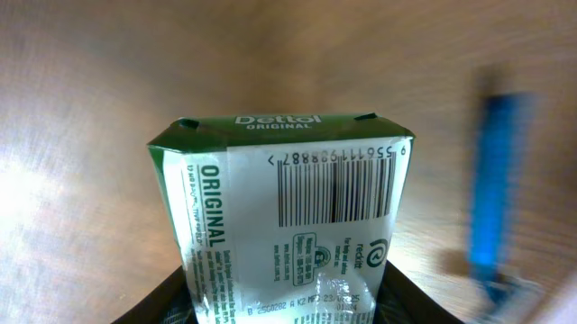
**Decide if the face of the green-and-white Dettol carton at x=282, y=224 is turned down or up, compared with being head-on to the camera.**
Down

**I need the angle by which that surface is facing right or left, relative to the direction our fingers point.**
Right by 7 degrees

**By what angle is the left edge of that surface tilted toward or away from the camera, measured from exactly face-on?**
Toward by 7 degrees

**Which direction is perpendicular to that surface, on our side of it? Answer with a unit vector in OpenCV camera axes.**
[0.12, 0.34, -0.93]

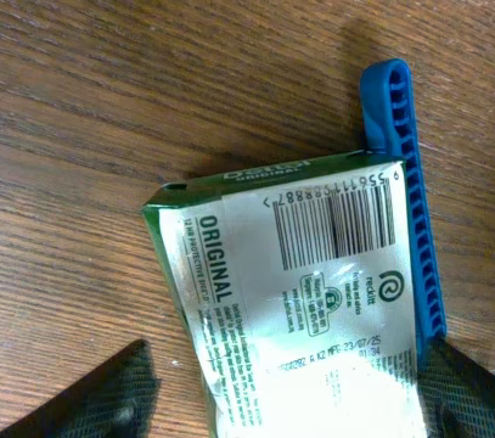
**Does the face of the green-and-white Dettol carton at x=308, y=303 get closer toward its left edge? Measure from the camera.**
Yes

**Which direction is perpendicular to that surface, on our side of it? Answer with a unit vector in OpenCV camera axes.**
[0.11, 0.23, -0.97]

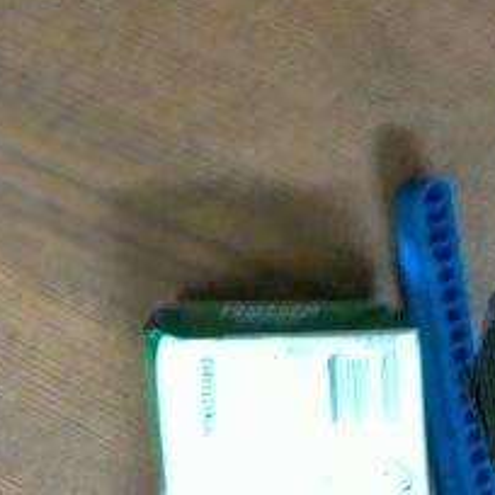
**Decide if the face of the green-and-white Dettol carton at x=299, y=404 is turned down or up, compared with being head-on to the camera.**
Down

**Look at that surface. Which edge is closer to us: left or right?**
Left

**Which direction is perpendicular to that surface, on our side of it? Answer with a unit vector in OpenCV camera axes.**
[0.11, 0.15, -0.98]

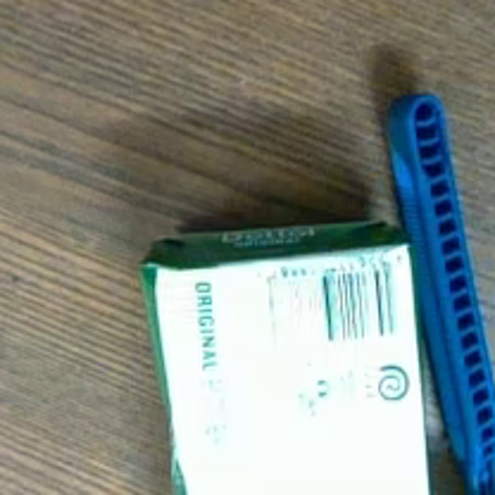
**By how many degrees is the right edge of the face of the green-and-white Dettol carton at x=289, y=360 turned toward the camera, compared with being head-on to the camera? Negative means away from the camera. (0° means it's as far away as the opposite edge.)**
-7

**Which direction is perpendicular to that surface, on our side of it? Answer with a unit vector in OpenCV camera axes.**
[0.07, 0.22, -0.97]

